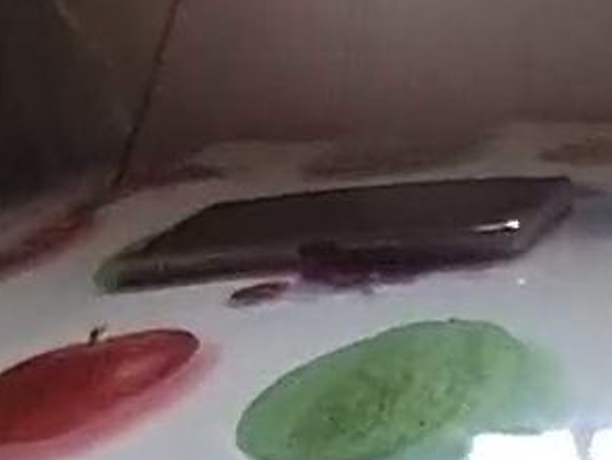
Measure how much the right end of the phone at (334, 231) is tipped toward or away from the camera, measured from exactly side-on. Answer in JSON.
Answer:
{"direction": "toward", "degrees": 26}
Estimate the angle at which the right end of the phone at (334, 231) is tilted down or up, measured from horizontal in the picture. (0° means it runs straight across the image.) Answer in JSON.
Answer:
{"direction": "up", "degrees": 6}
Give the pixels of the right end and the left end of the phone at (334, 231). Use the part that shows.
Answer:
(575, 215) and (95, 264)
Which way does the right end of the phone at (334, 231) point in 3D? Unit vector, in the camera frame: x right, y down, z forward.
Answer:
[0.89, -0.09, -0.44]
